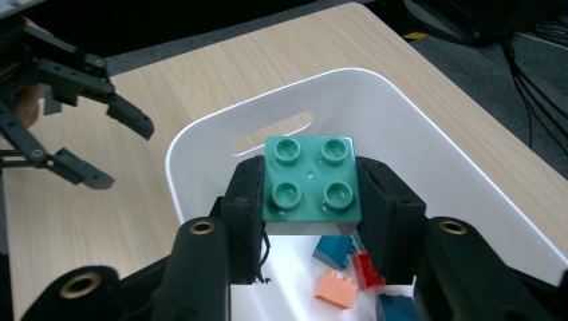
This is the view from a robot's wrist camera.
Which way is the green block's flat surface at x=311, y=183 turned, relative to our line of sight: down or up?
Up.
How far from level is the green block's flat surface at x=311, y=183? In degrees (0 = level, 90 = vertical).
5°.
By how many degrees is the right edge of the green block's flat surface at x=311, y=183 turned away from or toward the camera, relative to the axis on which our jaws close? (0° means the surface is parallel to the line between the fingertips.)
2° toward the camera.
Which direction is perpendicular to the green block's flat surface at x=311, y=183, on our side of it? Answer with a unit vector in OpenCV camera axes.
[-0.02, -0.47, -0.88]
